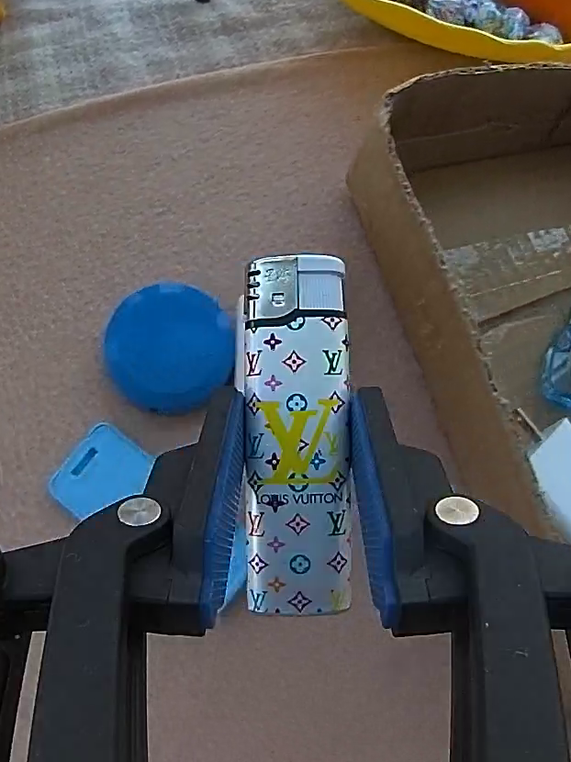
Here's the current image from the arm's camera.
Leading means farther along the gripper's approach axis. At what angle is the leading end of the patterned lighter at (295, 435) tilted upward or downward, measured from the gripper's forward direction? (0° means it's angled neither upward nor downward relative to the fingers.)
58° upward
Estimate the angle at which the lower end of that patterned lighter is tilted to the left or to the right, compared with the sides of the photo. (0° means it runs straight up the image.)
2° to the right
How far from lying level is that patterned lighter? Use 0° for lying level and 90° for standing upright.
10°
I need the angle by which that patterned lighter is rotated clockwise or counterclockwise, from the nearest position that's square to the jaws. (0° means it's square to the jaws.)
2° counterclockwise
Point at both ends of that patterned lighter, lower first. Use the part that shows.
(300, 615) and (291, 254)
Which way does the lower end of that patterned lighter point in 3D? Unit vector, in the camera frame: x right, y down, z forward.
x=0.02, y=1.00, z=-0.07
